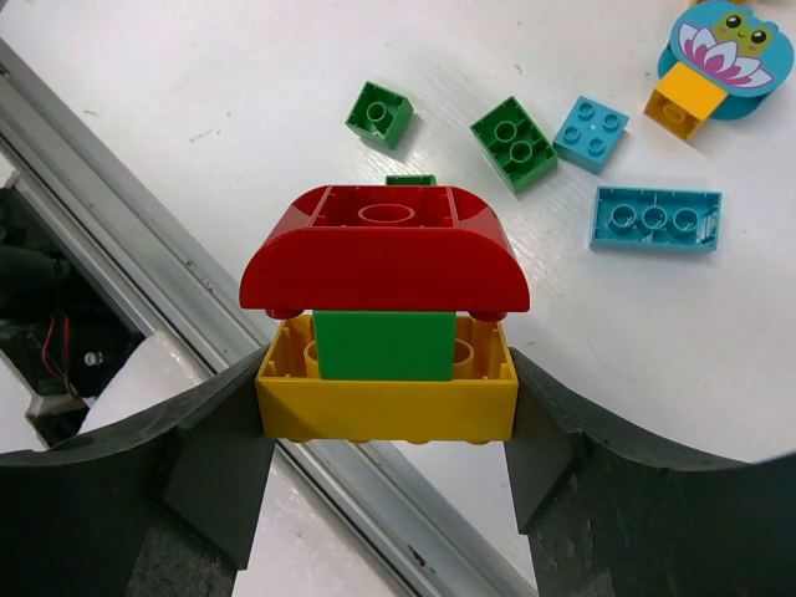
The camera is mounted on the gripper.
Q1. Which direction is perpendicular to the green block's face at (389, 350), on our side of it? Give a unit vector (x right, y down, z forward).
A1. (0.00, 0.53, -0.85)

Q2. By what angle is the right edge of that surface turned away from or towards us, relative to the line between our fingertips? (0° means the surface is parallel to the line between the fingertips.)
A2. 2° away from us

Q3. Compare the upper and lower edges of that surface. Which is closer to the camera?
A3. the upper edge

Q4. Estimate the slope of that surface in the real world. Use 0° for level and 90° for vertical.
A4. 38°

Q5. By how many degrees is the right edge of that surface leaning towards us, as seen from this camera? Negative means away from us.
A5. 1

